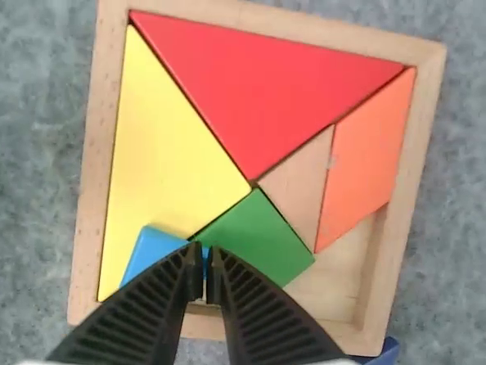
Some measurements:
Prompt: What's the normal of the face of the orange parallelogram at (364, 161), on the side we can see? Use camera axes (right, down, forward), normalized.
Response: [0.13, 0.07, -0.99]

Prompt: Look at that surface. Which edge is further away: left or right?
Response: right

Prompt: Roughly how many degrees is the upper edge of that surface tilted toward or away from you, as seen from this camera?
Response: 1° toward

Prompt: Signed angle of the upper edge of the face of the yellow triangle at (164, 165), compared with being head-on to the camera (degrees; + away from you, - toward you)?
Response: -2

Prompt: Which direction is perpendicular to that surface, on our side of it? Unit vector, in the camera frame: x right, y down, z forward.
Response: [0.11, 0.07, -0.99]

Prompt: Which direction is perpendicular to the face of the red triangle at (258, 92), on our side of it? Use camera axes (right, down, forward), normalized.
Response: [0.11, 0.06, -0.99]

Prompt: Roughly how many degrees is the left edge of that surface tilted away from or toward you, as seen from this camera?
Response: 9° toward

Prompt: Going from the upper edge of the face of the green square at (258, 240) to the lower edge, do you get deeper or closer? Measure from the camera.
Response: deeper

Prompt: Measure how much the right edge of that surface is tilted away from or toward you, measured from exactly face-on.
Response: 8° away

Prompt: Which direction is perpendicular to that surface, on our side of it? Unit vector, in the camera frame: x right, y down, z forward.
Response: [0.09, 0.08, -0.99]

